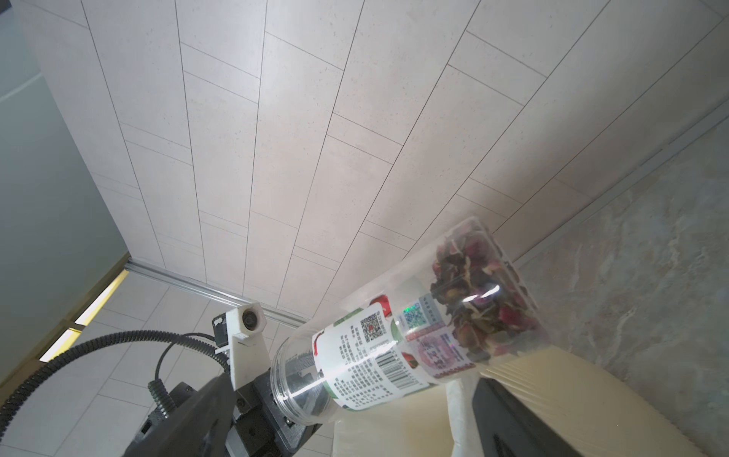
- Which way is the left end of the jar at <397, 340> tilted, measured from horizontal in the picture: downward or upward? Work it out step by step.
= Ends: left <272, 391>; right <525, 287>
Result: Downward
